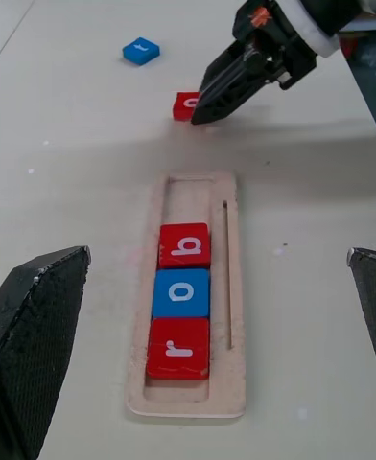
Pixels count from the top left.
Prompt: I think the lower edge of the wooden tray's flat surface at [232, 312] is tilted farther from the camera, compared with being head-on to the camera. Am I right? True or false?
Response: False

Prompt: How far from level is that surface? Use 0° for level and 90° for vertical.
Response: 1°

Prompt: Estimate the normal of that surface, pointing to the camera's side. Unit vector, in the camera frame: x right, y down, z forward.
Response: (-0.07, -0.62, -0.78)

